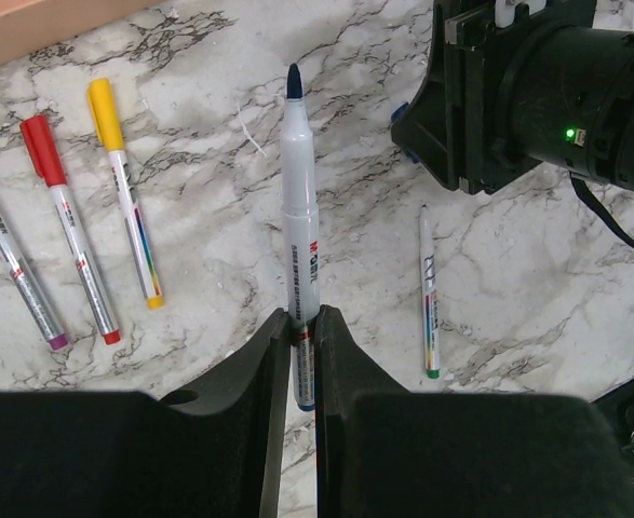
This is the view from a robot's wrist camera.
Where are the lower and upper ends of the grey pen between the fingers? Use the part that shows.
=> x=306, y=412 and x=295, y=64
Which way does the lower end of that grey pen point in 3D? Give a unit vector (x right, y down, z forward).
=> (0.01, 0.84, 0.54)
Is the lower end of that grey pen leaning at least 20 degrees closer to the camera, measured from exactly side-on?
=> no
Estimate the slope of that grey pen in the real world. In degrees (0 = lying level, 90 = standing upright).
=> 28 degrees
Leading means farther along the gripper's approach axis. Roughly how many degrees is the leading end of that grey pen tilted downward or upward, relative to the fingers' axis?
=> up by 73 degrees
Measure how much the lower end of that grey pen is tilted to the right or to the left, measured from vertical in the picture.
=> right by 2 degrees
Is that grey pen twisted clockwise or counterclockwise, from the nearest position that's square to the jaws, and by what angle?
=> 0 degrees
